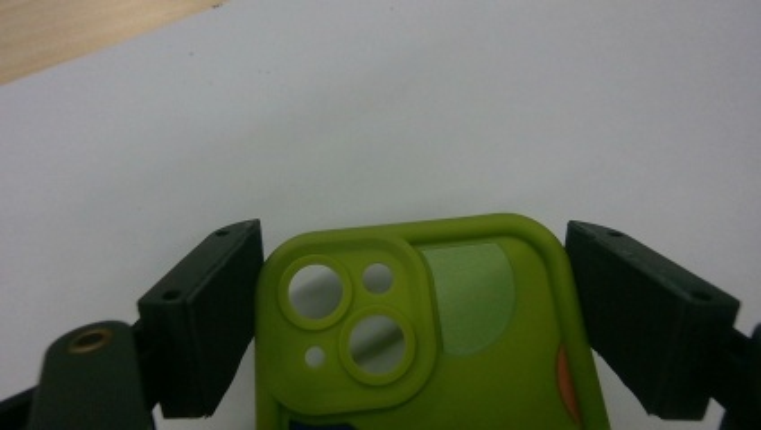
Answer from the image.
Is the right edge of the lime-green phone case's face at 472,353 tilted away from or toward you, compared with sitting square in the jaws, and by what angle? Toward by 1 degree
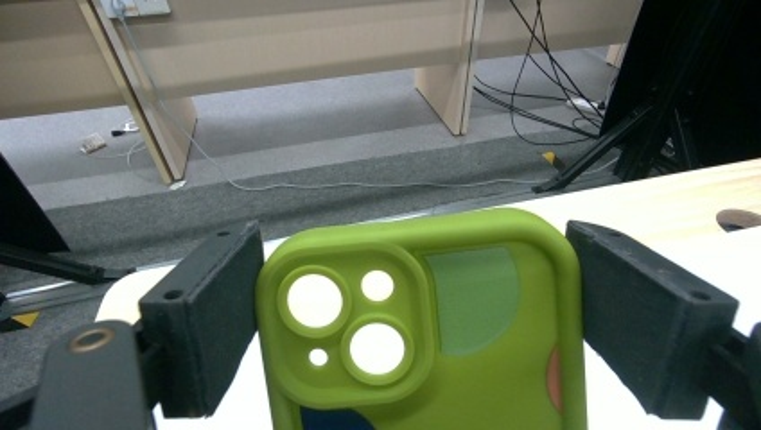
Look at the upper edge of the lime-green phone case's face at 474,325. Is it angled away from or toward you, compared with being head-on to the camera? Toward
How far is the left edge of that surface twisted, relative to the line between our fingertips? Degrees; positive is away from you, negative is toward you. -1
